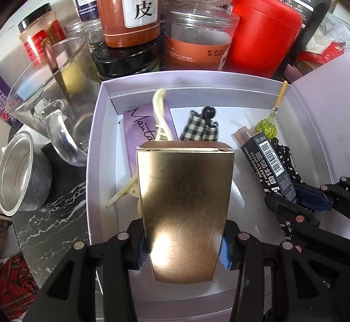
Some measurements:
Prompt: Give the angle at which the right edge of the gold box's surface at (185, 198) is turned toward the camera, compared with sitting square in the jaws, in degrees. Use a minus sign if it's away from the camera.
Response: 1

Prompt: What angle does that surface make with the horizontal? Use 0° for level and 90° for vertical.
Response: 32°.

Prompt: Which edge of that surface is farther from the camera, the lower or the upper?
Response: Lower.

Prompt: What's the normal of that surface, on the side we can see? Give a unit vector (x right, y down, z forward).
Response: [-0.04, 0.22, -0.97]

